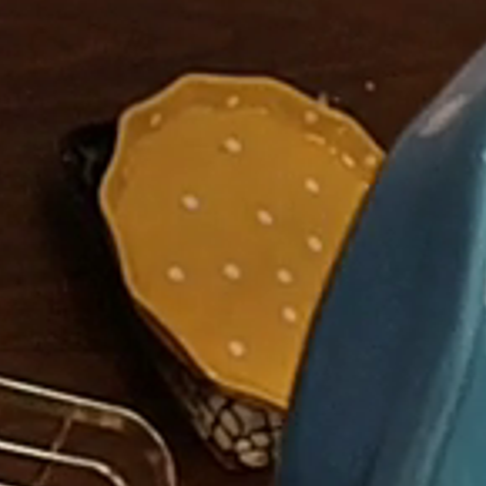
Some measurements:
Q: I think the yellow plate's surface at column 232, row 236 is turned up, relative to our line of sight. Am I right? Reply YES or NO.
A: YES
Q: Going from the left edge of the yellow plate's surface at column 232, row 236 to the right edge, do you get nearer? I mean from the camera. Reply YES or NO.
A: NO
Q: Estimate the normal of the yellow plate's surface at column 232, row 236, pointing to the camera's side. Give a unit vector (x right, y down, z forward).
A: x=0.44, y=-0.51, z=-0.74
